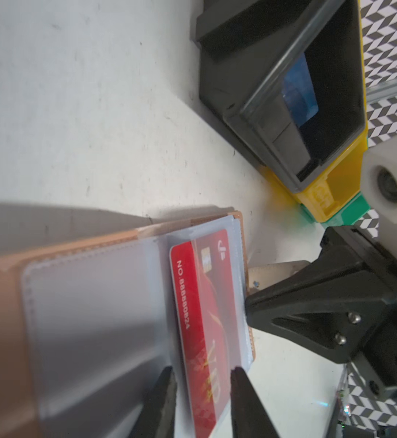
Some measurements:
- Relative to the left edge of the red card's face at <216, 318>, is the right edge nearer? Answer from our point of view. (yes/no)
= no
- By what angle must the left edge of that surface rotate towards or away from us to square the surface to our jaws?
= turn it away from us by 56 degrees
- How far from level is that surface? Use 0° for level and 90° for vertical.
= 2 degrees
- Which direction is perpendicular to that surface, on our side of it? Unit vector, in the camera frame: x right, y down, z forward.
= (0.85, -0.07, -0.53)
